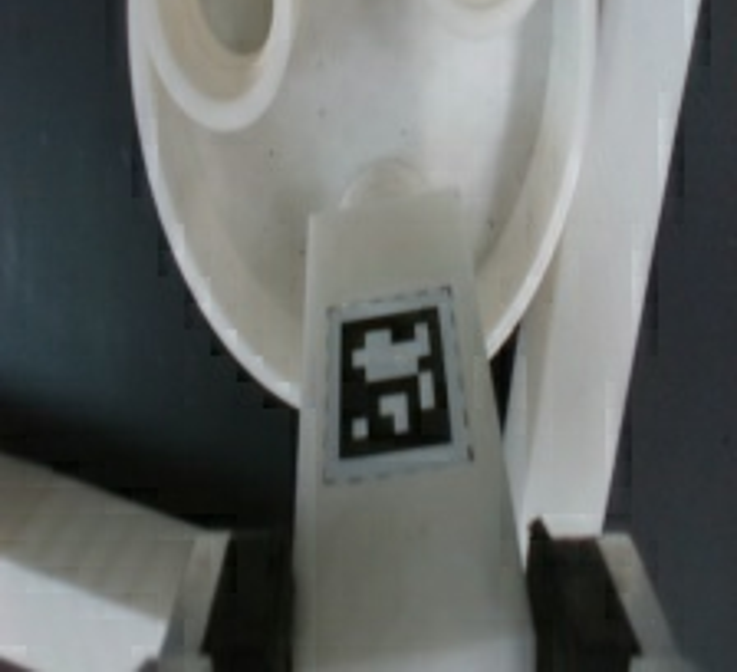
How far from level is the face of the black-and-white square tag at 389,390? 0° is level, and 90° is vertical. 60°.
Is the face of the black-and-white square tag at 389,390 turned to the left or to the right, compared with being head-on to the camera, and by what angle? To the left by 7°.
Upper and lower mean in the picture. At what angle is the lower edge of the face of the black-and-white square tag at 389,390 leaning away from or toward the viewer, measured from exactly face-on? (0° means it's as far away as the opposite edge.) Toward the viewer by 38°.
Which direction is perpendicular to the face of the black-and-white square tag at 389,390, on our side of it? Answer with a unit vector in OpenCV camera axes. (-0.13, -0.66, -0.74)
